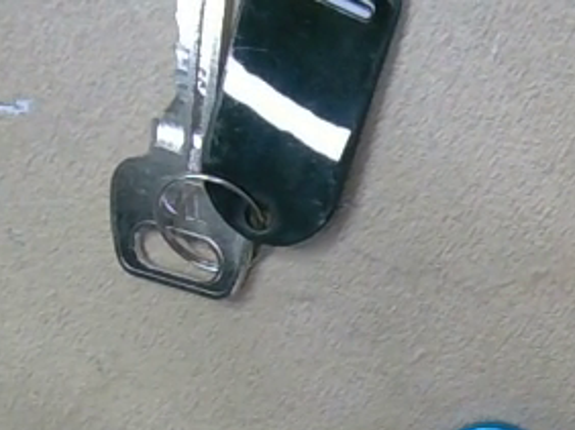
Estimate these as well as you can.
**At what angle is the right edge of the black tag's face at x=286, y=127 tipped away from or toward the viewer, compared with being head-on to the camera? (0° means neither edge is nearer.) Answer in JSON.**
{"direction": "toward", "degrees": 19}

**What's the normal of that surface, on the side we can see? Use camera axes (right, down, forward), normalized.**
(-0.33, 0.04, -0.94)

